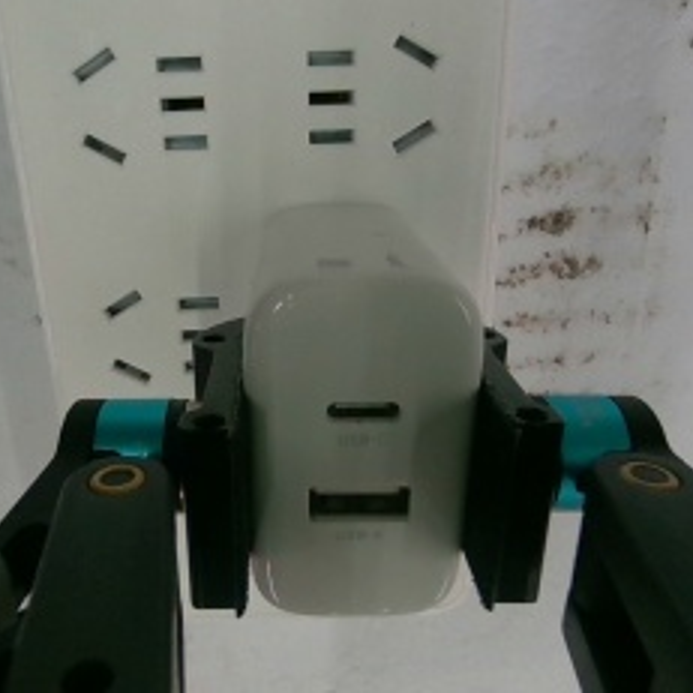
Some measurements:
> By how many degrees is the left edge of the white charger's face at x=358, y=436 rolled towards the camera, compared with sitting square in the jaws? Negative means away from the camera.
2
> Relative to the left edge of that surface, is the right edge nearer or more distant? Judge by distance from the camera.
More distant.
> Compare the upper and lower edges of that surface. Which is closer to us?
Upper.
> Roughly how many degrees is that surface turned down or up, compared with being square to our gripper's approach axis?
Down by 2 degrees.
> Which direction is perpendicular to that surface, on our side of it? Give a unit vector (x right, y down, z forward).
[0.14, 0.34, -0.93]
